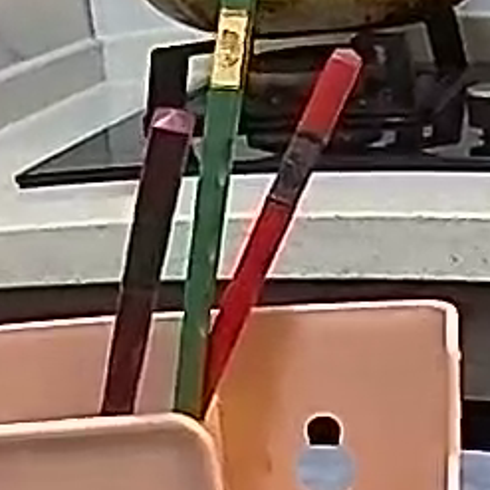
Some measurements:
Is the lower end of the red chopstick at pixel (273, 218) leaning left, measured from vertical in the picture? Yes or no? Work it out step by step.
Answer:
Ends: lower (200, 391); upper (350, 48)
Result: yes
